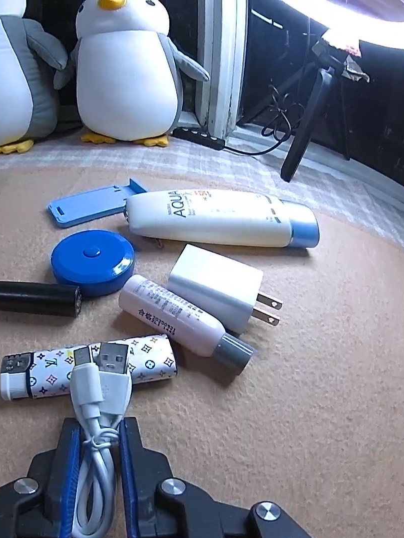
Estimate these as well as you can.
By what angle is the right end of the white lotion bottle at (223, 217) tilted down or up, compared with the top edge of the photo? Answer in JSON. {"direction": "down", "degrees": 5}
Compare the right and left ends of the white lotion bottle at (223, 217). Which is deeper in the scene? right
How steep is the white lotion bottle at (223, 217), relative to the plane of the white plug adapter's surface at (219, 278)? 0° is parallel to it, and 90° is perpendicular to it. 3 degrees
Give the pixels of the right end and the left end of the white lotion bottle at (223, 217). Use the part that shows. (319, 231) and (125, 213)
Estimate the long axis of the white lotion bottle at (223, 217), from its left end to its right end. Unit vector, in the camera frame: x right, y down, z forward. [0.97, 0.02, 0.26]
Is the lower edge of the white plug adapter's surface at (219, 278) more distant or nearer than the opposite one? nearer
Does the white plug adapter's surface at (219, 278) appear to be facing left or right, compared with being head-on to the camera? right
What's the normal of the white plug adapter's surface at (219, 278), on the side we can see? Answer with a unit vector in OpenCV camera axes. [0.14, -0.72, -0.68]
